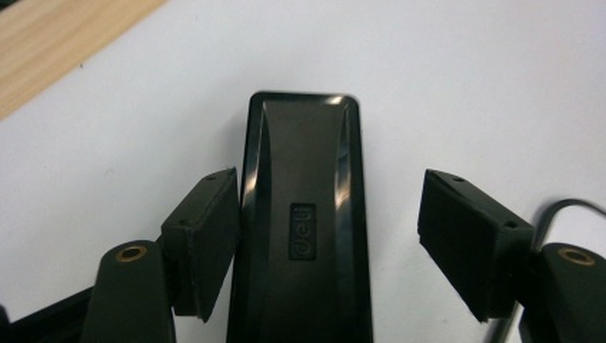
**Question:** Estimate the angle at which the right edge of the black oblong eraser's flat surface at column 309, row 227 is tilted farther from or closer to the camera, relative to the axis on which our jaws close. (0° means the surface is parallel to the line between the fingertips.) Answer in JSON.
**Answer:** {"direction": "farther", "degrees": 1}

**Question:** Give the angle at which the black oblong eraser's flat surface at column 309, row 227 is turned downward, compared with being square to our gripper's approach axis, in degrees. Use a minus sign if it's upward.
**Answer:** -37

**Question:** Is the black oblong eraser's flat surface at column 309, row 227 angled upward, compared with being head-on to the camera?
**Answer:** Yes.

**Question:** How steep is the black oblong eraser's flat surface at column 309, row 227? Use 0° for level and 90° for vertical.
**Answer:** 4 deg.

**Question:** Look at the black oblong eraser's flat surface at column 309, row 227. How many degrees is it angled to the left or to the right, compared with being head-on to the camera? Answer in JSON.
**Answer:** {"direction": "right", "degrees": 2}

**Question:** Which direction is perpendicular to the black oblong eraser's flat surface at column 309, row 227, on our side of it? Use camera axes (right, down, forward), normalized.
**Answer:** (0.01, -0.33, -0.94)

